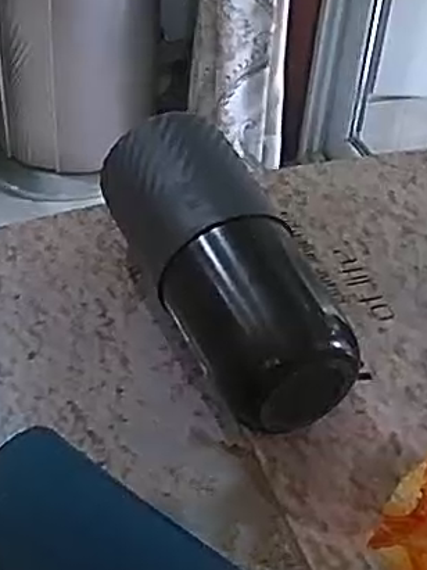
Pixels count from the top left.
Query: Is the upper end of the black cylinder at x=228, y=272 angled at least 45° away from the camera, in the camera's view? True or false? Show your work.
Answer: Ends: upper x=143, y=121; lower x=312, y=424
Axis, lower to upper (right, down, forward): x=-0.40, y=-0.73, z=0.56
Result: false
